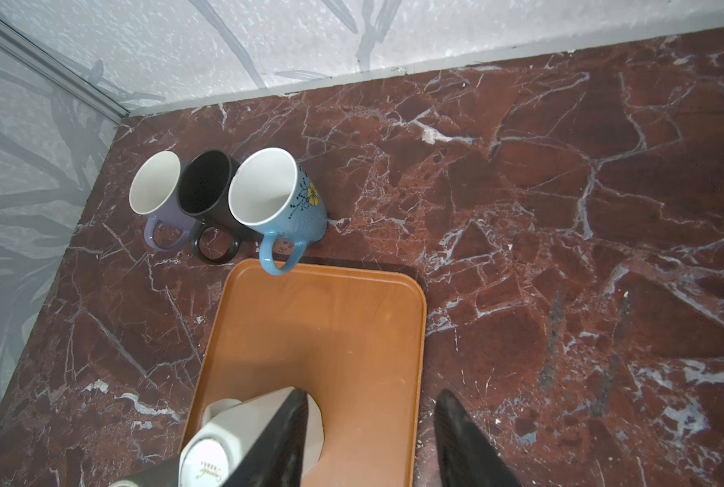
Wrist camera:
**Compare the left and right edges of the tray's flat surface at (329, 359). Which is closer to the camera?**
Right

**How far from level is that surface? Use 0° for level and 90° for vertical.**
0 degrees

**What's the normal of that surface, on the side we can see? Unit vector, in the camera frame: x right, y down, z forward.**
[-0.31, -0.31, -0.90]

